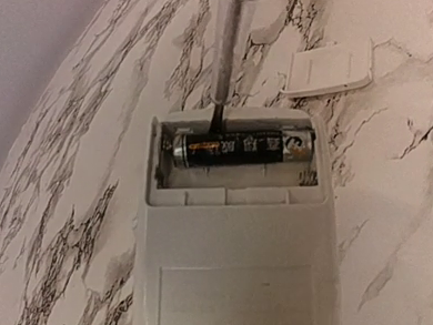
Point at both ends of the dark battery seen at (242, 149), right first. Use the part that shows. (313, 145) and (172, 154)
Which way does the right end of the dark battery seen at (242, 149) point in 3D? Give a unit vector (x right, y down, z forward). [1.00, -0.07, -0.05]
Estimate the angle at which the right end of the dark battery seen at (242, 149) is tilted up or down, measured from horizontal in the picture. 4 degrees up
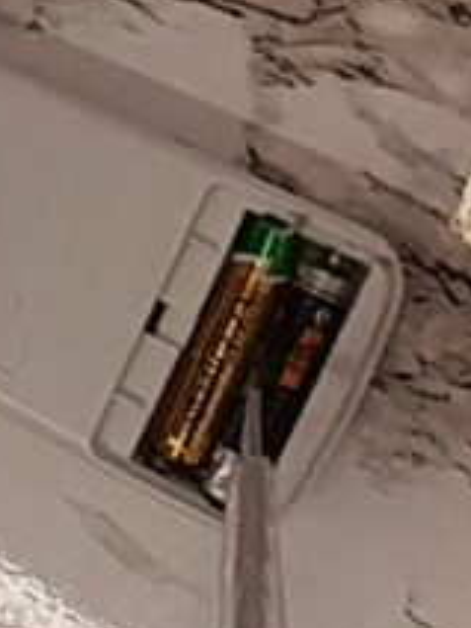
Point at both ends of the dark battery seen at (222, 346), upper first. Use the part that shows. (278, 220) and (165, 473)
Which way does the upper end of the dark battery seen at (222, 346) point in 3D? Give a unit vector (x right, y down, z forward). [0.40, -0.91, -0.10]
